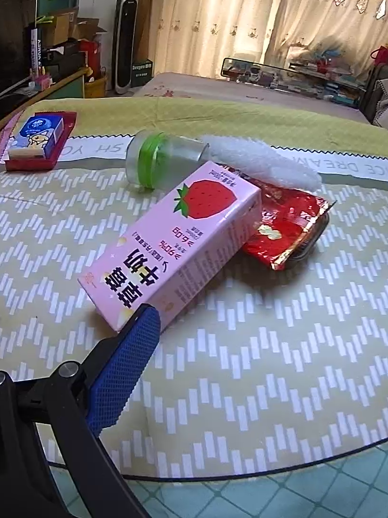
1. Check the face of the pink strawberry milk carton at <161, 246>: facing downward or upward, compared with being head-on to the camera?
Upward.
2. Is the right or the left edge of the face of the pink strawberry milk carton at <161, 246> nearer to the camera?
The right edge.
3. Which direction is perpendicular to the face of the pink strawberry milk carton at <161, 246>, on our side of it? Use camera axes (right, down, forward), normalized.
[-0.22, -0.45, -0.86]
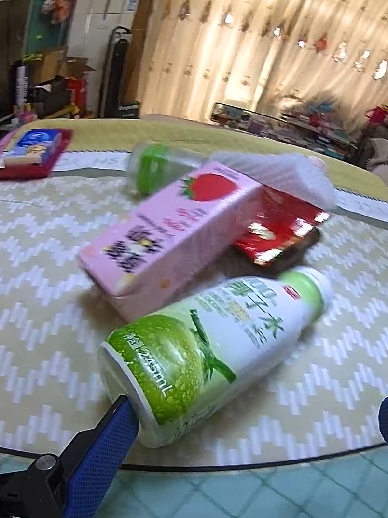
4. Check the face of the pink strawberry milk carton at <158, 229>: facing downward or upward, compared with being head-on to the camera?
Upward.
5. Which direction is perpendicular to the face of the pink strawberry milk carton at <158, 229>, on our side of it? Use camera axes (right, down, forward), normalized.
[-0.10, -0.59, -0.80]
